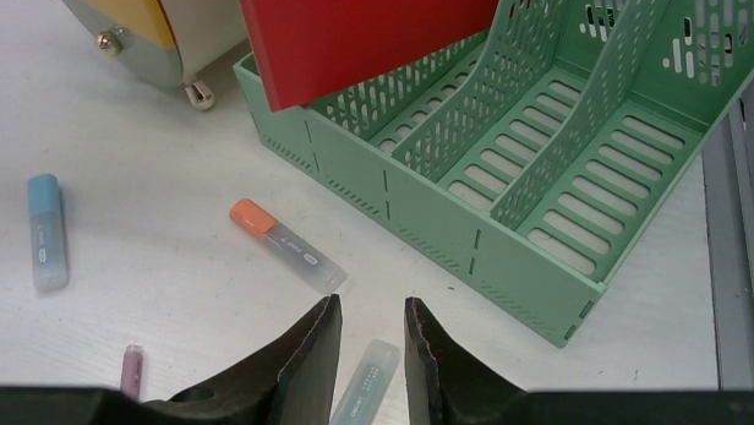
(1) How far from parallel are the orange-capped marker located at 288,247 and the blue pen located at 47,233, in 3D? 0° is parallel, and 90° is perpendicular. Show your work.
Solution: Ends: right 338,287; left 235,204
Axis, left to right (right, down, forward): (0.76, 0.56, -0.34)
Other ends: upper 40,174; lower 53,291
Other axis, lower to upper: (-0.37, -0.79, 0.49)
Result: 28 deg
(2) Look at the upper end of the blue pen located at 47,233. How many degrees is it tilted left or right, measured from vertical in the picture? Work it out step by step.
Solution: Ends: upper 40,174; lower 53,291
Result: 6 deg left
